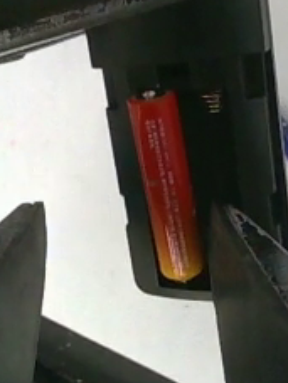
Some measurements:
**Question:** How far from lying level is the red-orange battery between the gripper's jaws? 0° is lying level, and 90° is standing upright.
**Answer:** 20°.

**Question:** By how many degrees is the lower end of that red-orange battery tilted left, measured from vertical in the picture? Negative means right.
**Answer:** -12

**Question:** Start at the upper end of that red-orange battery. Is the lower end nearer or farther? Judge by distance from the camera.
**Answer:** Farther.

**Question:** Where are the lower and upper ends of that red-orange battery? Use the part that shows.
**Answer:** (187, 281) and (146, 93)

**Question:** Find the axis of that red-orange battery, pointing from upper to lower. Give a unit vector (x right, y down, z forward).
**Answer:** [0.21, 0.92, 0.32]

